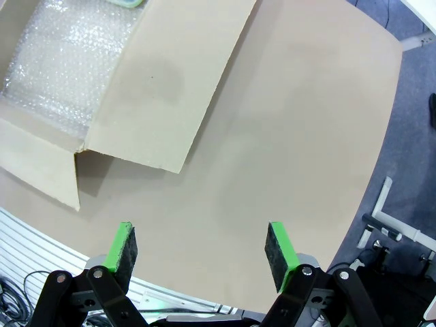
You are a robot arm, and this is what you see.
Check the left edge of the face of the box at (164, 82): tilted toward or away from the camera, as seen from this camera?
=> toward
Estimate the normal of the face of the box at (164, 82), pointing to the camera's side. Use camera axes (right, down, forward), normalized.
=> [0.53, 0.31, -0.79]
